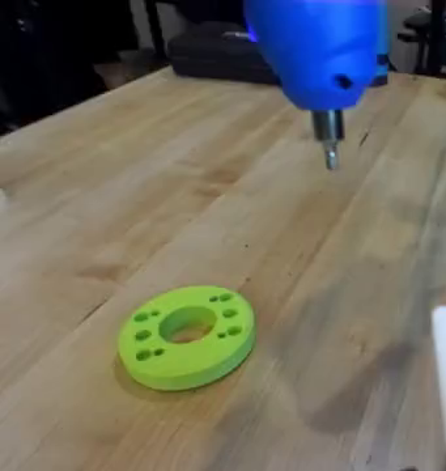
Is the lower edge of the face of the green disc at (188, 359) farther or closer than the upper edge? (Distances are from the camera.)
Closer.
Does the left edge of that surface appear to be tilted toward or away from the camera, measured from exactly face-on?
Away.
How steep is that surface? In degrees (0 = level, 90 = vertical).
1°.
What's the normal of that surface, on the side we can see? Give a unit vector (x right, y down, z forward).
x=-0.14, y=-0.81, z=-0.56
